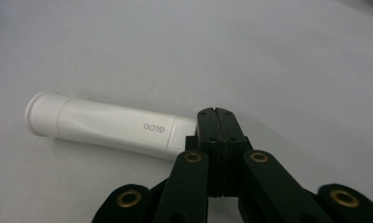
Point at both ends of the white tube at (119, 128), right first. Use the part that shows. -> (193, 142) and (26, 110)
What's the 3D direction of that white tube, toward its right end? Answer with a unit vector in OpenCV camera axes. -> x=0.98, y=0.18, z=-0.11
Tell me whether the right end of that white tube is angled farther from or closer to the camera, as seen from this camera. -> closer to the camera
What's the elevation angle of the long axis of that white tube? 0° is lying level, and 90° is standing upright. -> 6°
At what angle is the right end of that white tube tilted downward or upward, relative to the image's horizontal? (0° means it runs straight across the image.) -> 11° downward
